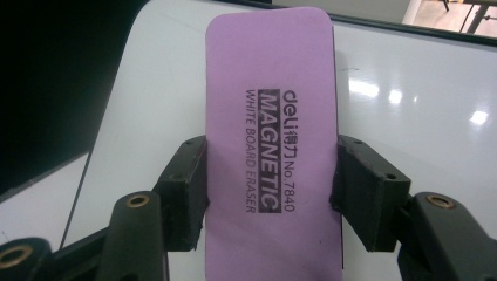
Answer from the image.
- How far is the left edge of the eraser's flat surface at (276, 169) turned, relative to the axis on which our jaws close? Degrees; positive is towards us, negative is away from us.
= -7
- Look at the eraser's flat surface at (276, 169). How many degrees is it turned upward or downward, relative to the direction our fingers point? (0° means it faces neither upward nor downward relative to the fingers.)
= Up by 20 degrees.
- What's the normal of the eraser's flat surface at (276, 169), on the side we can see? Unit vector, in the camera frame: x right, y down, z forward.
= [-0.11, -0.04, -0.99]
